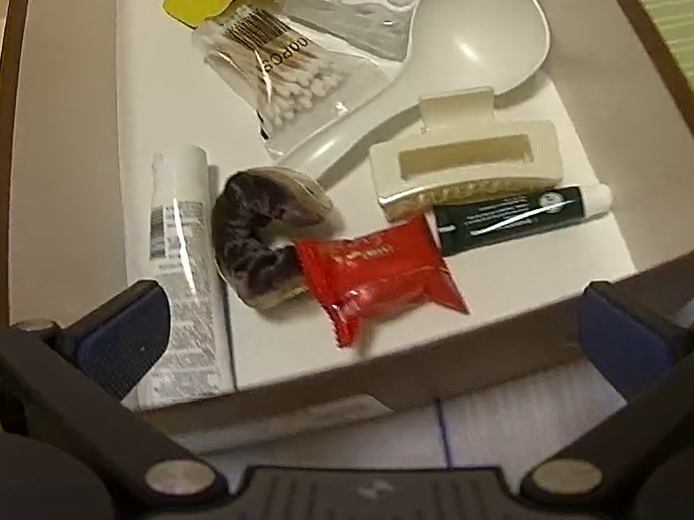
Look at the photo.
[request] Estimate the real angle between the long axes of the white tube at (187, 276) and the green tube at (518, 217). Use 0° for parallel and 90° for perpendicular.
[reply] 87°
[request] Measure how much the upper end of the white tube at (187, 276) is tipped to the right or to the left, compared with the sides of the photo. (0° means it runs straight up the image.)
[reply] 7° left
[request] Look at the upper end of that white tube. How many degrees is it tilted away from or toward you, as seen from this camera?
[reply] 10° away
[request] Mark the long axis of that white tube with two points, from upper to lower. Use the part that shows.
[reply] (173, 146) and (207, 404)
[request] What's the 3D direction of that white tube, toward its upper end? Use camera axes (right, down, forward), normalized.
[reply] [-0.18, -0.97, 0.16]
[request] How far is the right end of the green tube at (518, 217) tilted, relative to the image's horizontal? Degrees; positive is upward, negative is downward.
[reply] 12
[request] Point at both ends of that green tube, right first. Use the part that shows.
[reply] (601, 199) and (435, 233)
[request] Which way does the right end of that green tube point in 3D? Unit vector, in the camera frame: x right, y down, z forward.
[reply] [0.95, -0.16, -0.25]
